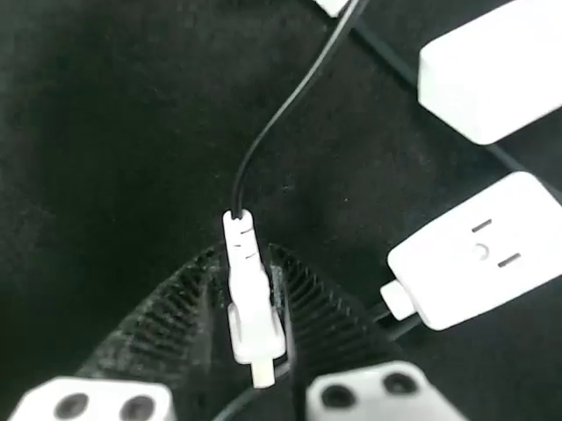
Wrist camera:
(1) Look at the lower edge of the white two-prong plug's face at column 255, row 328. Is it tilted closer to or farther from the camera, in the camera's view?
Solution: farther
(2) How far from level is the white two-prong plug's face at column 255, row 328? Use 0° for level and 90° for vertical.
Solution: 3 degrees
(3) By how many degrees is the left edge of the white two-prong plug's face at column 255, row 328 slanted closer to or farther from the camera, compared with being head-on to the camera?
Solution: 4 degrees farther
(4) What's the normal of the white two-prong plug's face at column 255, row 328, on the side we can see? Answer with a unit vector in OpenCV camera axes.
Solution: (0.00, 0.08, -1.00)
